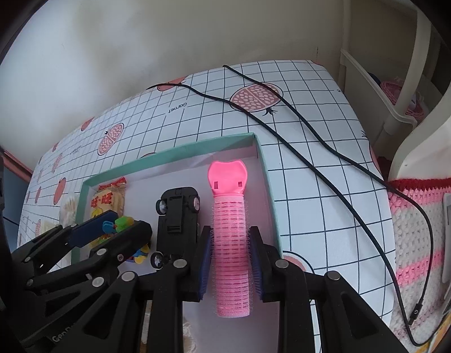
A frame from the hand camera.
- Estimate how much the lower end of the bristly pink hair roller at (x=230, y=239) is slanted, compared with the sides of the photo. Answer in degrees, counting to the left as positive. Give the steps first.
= Ends: lower (x=234, y=317); upper (x=226, y=160)
Result: -3
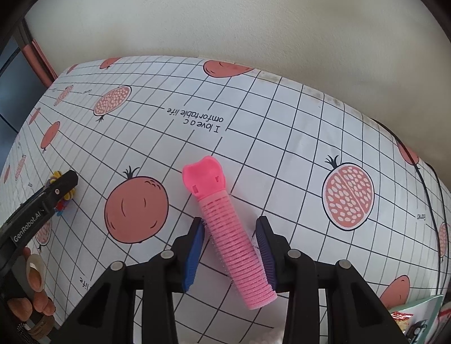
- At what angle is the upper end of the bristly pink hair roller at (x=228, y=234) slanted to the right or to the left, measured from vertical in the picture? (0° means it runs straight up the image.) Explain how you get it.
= Ends: upper (x=196, y=160); lower (x=263, y=306)
Result: Left by 24°.
